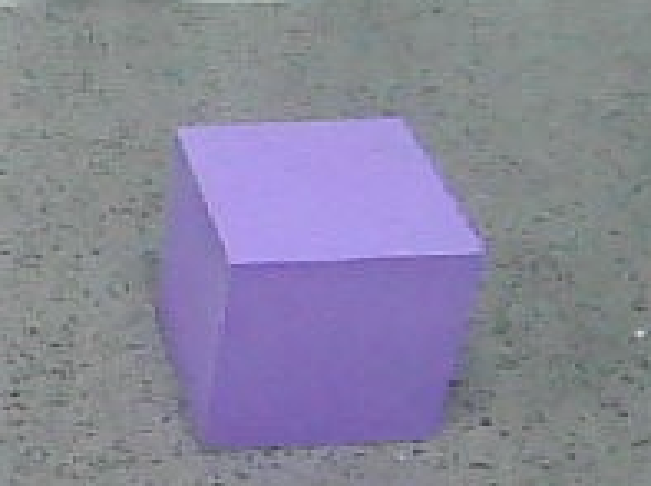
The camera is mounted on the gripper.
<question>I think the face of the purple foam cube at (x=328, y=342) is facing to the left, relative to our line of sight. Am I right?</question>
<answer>No</answer>
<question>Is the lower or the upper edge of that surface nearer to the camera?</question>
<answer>The upper edge</answer>
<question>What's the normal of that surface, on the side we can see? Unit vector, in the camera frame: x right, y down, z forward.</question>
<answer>x=0.27, y=0.58, z=-0.77</answer>
